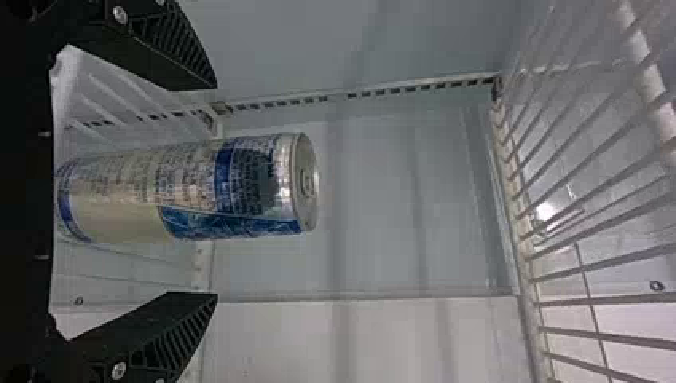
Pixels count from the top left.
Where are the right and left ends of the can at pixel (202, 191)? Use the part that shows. (317, 181) and (55, 204)
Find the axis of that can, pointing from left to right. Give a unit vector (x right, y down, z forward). x=0.99, y=-0.08, z=-0.14
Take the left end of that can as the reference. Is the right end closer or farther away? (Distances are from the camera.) Closer.
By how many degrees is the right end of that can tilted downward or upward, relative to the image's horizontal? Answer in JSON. {"direction": "up", "degrees": 5}
